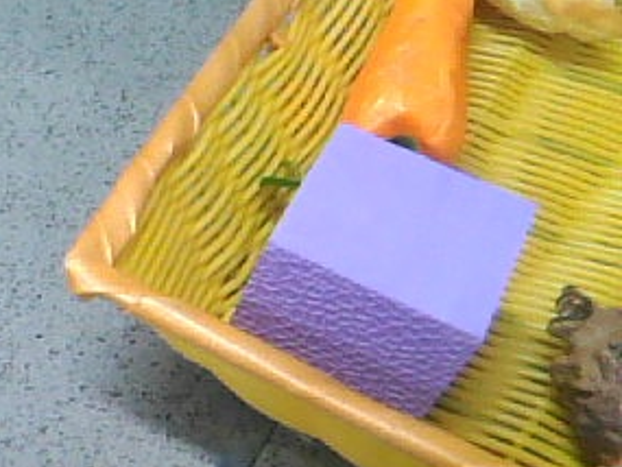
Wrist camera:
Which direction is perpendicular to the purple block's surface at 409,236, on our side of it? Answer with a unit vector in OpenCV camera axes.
x=0.30, y=-0.64, z=-0.70

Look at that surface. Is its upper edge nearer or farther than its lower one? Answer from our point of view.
farther

